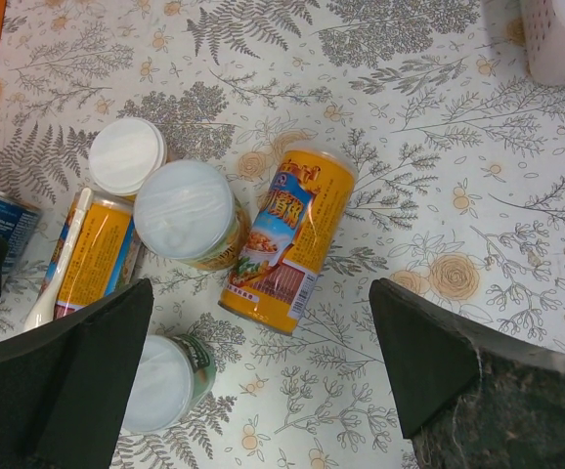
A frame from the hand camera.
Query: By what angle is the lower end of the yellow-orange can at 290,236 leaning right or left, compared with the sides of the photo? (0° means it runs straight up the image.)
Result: 20 degrees left
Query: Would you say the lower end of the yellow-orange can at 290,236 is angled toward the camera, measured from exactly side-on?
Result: yes
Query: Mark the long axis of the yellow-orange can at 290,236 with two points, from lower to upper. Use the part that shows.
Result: 258,323 and 323,147
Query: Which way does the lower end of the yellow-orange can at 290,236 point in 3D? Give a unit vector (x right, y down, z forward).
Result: (-0.35, 0.93, -0.15)
